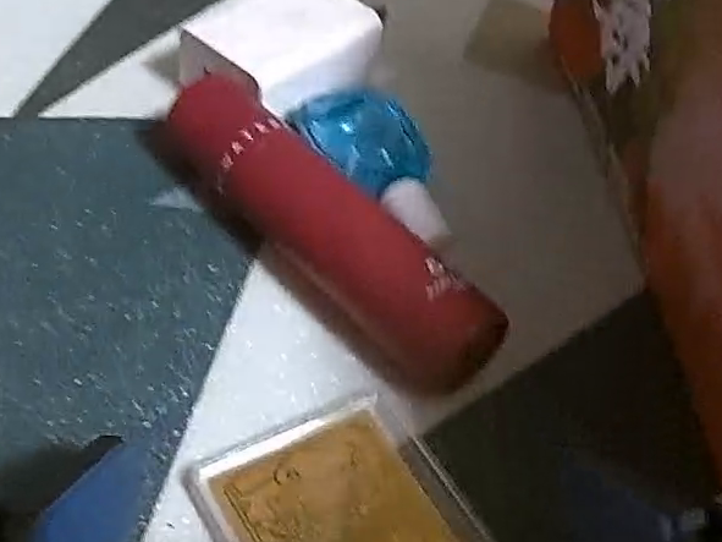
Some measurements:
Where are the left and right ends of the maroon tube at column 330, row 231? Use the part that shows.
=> column 182, row 91 and column 478, row 370
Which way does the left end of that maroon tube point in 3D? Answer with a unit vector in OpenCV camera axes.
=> (-0.66, -0.62, 0.42)
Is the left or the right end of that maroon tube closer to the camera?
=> The right end
